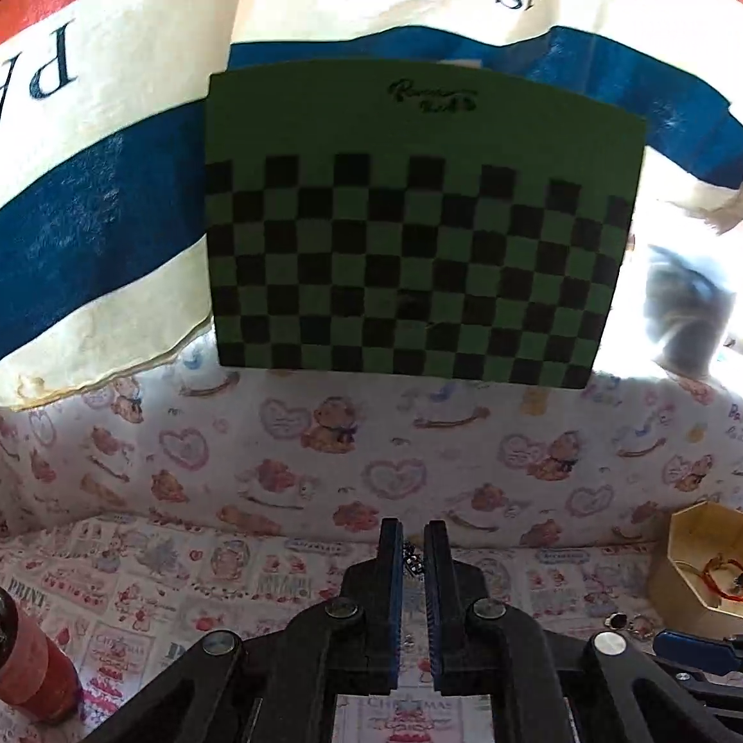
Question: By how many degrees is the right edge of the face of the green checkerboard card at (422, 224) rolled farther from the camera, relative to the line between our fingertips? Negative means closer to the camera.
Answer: 1

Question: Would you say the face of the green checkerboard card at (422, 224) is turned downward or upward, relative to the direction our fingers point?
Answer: Downward

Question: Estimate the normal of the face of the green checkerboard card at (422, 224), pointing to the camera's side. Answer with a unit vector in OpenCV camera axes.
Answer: [-0.06, 0.48, -0.88]

